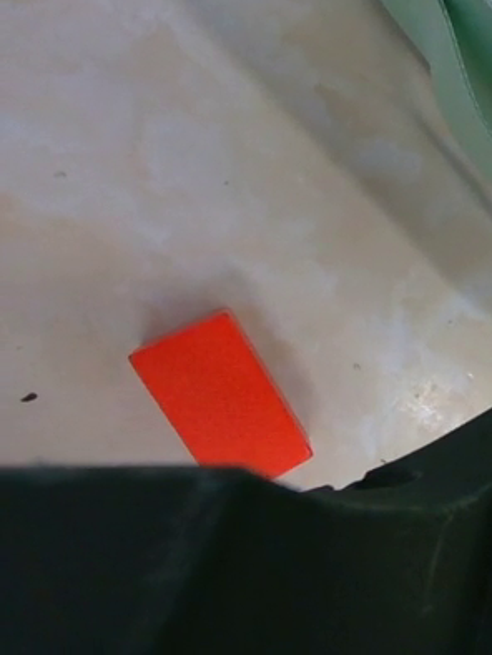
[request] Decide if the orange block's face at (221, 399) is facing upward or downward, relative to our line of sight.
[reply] down
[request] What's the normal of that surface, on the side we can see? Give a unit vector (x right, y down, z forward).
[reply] (0.01, 0.09, -1.00)
